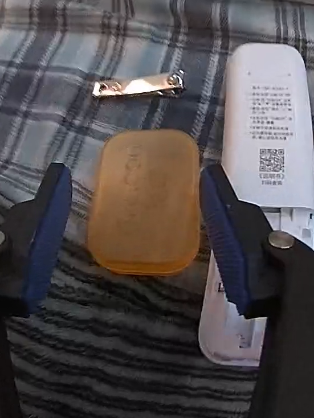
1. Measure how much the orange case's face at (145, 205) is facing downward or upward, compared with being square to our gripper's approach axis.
44 degrees upward
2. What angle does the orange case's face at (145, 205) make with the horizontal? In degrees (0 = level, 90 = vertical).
4 degrees
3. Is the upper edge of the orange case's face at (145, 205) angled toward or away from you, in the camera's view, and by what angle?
9 degrees away from me
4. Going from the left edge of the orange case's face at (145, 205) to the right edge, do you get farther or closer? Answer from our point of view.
closer
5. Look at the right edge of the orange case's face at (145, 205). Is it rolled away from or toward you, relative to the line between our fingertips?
toward me
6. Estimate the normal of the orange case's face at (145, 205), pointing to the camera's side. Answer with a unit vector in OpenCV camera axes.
x=-0.13, y=-0.15, z=-0.98
